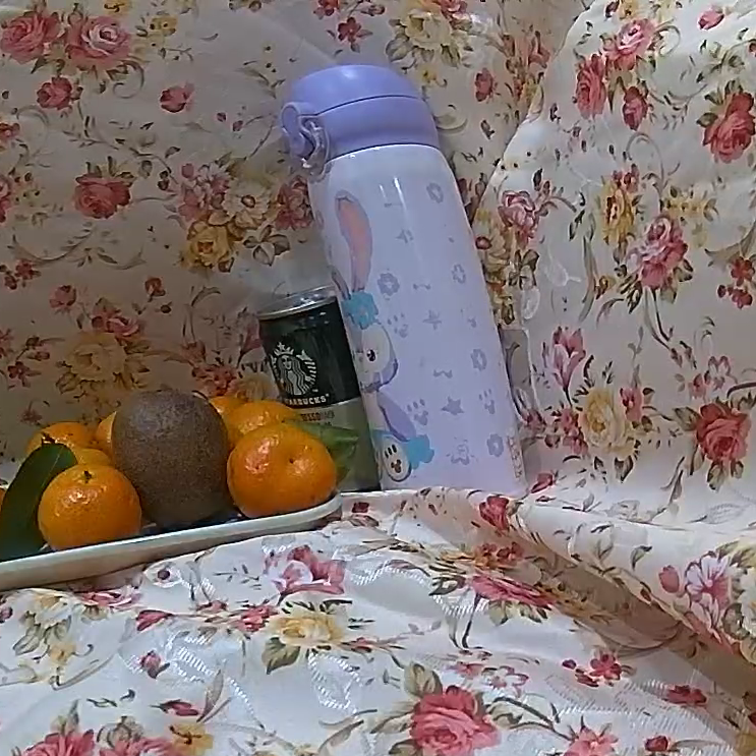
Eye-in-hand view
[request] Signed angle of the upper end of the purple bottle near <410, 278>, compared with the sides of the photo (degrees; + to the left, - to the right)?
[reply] 15
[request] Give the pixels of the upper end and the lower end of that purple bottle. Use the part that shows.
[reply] <339, 64> and <458, 501>
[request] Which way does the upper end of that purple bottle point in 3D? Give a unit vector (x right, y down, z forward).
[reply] x=-0.20, y=-0.98, z=0.00
